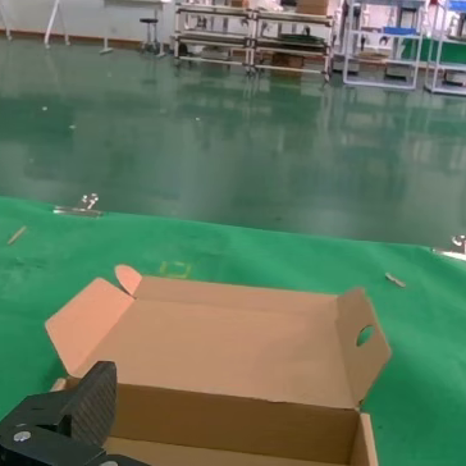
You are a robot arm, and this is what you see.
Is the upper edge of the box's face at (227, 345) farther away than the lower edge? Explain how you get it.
Normal (right, down, forward): x=0.08, y=-0.96, z=-0.27
Result: Yes

